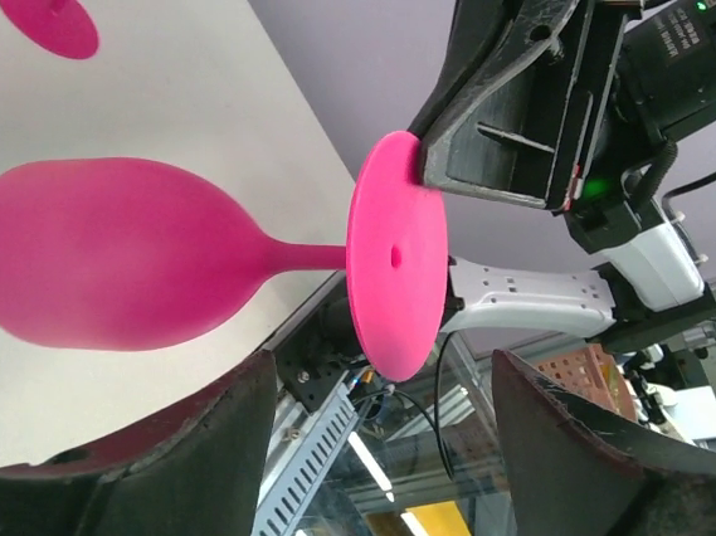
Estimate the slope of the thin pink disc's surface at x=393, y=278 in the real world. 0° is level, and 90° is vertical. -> 23 deg.
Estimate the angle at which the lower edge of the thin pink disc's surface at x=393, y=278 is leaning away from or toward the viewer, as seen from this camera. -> 0 deg.
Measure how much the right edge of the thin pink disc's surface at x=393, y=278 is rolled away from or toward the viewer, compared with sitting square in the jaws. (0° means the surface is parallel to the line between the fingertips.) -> 65 deg away from the viewer.
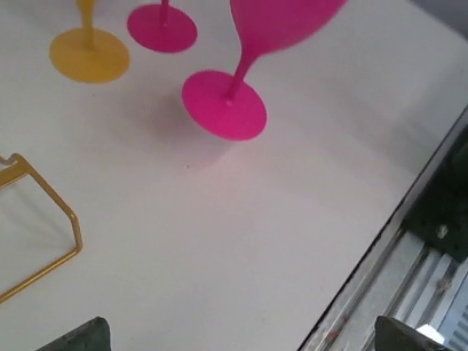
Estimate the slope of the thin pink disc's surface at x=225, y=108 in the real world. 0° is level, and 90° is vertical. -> 8 deg.
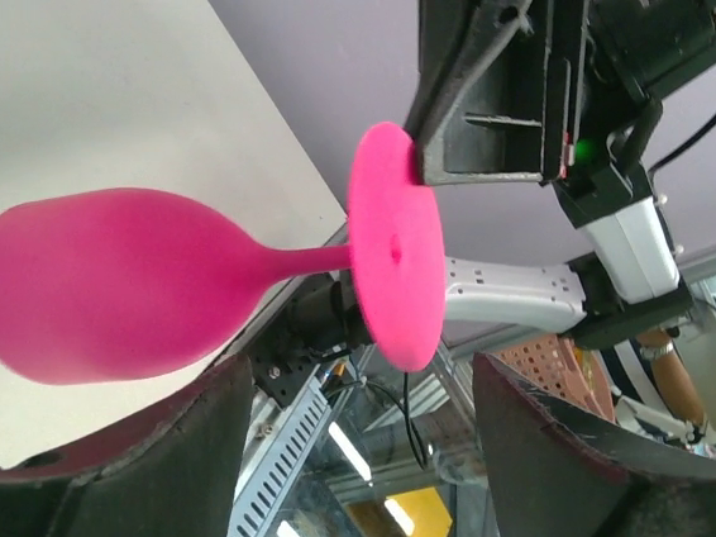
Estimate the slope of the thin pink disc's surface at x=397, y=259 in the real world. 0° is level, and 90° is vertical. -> 16 deg.
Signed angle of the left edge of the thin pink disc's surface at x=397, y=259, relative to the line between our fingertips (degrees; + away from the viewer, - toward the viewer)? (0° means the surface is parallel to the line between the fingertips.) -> -63
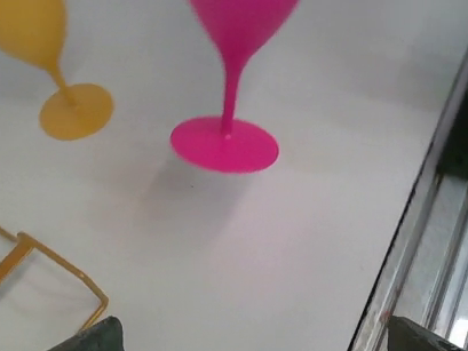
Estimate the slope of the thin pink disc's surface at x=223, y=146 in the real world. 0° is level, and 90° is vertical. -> 17 deg.
